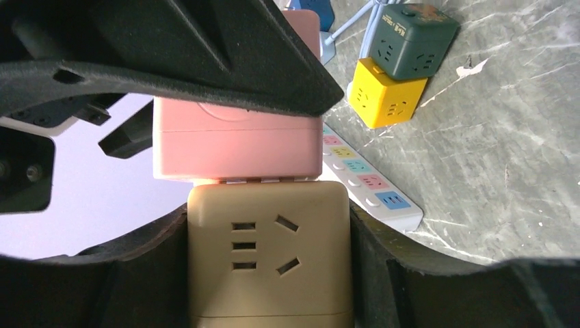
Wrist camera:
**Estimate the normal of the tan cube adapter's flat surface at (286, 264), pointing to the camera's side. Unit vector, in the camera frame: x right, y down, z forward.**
(0.00, -0.10, -1.00)

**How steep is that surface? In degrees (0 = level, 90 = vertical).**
70 degrees

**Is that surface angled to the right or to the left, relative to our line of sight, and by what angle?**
1 degree to the left

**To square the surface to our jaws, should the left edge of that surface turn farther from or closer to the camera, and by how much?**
0 degrees

